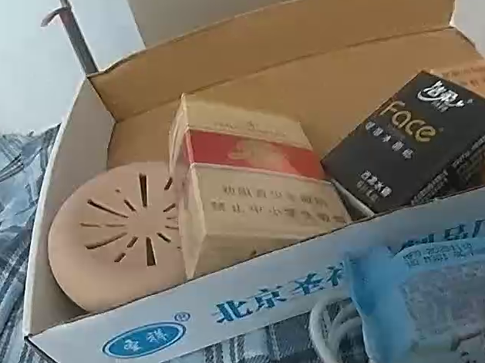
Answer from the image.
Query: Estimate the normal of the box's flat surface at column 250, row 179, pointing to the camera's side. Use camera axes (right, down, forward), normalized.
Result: x=0.27, y=-0.80, z=-0.53
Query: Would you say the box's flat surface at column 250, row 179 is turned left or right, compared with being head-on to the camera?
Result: Right
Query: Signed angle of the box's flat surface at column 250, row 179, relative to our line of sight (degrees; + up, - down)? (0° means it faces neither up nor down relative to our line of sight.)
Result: 57
